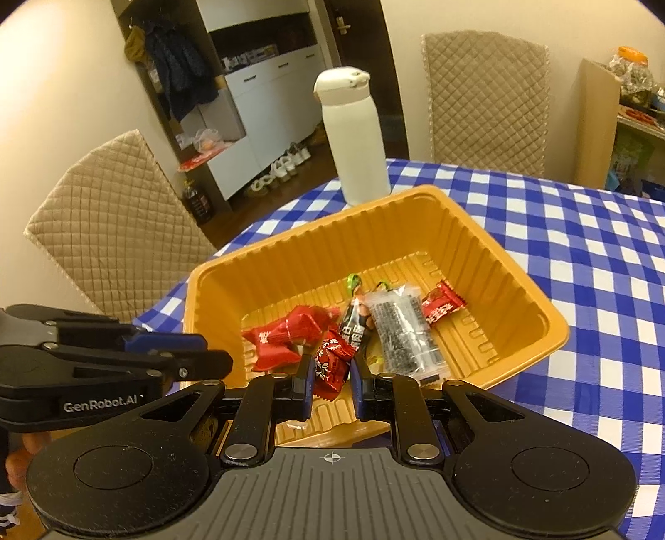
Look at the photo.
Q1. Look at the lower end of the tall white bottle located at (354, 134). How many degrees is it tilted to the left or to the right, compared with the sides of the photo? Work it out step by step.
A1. Ends: lower (368, 203); upper (338, 67)
Result: 12° right

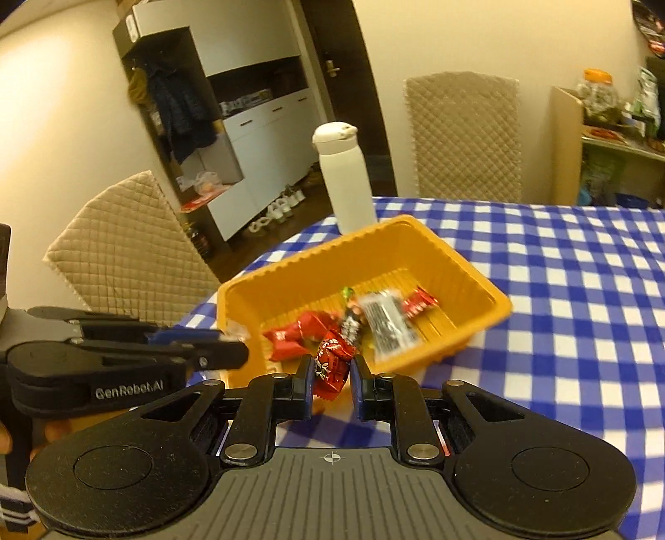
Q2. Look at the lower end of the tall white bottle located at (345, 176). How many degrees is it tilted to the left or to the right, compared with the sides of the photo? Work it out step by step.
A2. Ends: lower (358, 230); upper (331, 122)
Result: 14° right

